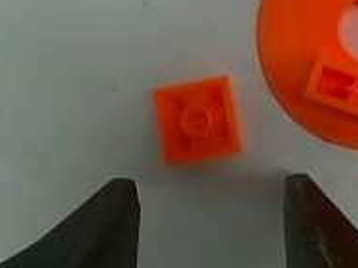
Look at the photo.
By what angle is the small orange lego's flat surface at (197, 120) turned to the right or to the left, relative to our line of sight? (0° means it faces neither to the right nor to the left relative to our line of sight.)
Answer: 10° left
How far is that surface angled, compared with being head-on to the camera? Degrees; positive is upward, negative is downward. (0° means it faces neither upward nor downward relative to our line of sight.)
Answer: -2
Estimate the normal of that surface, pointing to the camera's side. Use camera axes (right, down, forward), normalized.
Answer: (-0.20, 0.05, -0.98)
